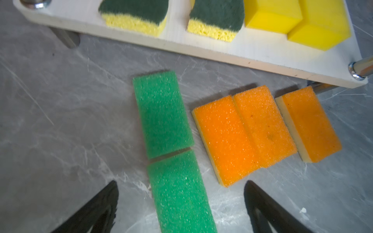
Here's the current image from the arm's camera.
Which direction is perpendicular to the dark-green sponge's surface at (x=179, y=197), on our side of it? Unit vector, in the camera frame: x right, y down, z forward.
x=0.19, y=-0.21, z=-0.96

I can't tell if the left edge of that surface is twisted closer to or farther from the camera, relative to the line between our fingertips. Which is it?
Closer to the camera

